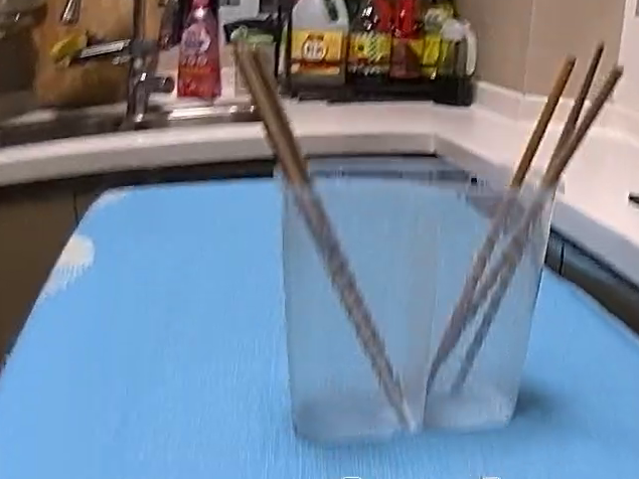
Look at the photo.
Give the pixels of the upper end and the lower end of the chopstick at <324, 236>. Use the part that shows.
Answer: <243, 45> and <409, 427>
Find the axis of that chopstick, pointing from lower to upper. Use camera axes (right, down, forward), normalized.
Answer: [-0.39, -0.87, -0.30]
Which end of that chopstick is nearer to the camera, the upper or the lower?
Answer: The upper end
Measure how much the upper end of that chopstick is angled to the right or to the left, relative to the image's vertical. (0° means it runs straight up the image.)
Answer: To the left by 24°
